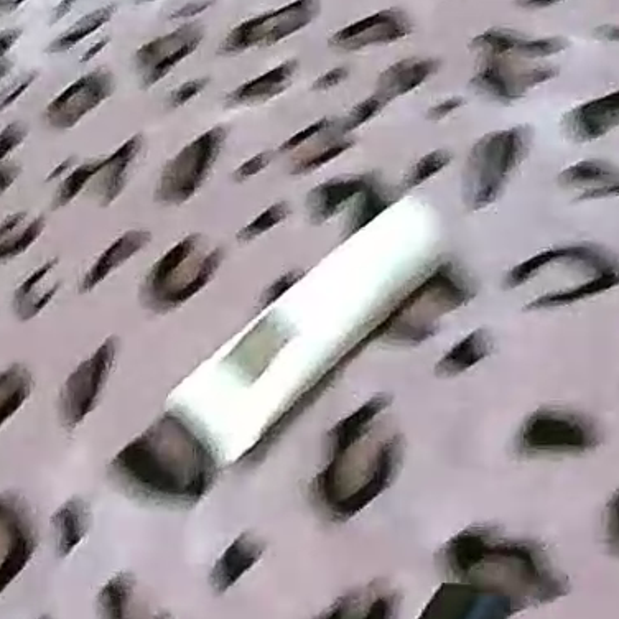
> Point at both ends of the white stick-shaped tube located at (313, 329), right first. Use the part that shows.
(440, 216) and (191, 445)
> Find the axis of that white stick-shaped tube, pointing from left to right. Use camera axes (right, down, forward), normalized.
[0.75, -0.65, 0.15]
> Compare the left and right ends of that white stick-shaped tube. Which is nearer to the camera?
left
